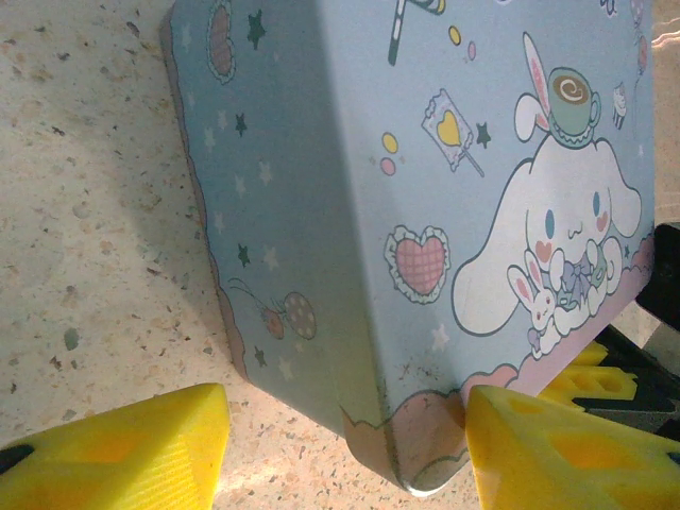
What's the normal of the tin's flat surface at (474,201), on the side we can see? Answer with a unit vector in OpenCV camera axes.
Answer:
(0.61, 0.05, -0.79)
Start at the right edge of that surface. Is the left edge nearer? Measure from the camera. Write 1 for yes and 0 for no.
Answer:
1
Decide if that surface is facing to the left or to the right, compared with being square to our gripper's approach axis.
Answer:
Right
